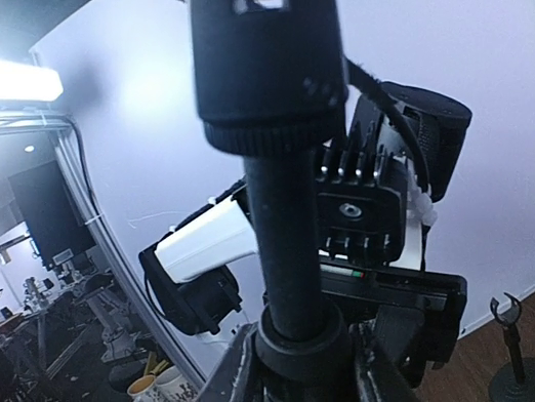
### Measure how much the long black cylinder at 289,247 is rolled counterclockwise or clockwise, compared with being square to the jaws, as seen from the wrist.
3° counterclockwise.

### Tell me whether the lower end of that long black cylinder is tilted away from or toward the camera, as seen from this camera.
Away.

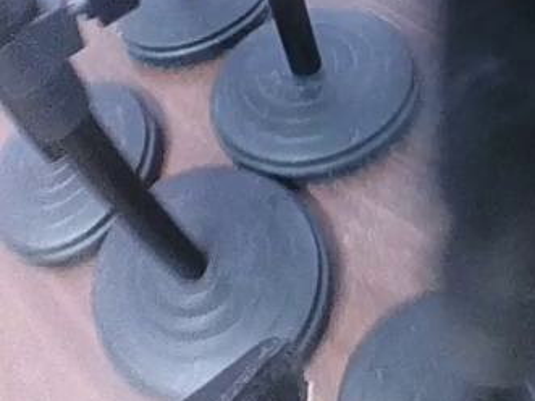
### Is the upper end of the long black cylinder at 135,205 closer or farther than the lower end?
Closer.

